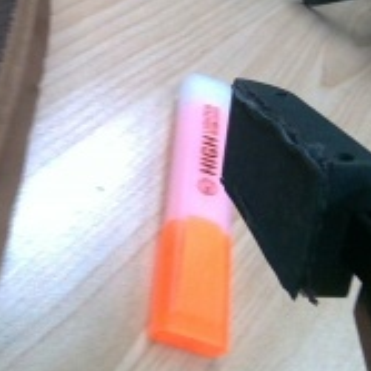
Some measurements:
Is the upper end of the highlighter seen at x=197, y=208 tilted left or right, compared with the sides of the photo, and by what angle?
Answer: right by 3 degrees
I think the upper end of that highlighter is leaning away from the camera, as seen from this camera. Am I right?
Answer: yes
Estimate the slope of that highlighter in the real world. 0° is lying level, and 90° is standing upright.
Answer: 1 degree
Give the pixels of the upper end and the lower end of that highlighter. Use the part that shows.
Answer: x=204, y=74 and x=189, y=353
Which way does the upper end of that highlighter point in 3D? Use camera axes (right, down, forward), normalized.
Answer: x=0.07, y=-0.82, z=0.57
